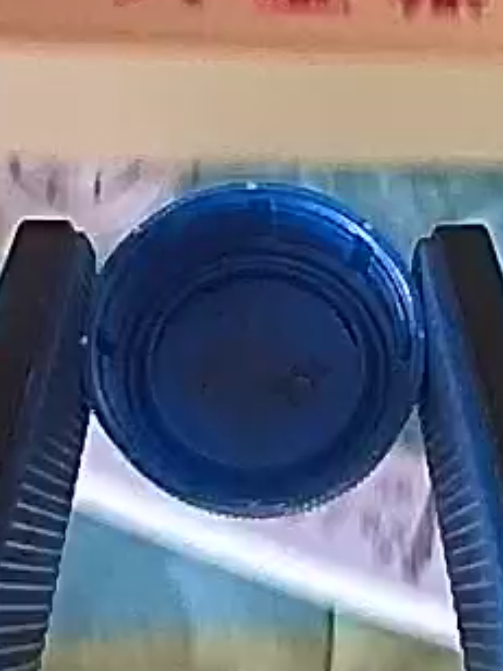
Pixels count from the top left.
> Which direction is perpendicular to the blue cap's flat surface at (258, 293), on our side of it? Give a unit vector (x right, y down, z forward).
(0.03, -0.09, -1.00)
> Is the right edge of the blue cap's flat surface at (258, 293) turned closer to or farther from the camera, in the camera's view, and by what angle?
Farther by 2 degrees.
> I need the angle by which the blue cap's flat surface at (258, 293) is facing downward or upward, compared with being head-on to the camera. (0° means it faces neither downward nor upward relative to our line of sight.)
Up by 7 degrees.
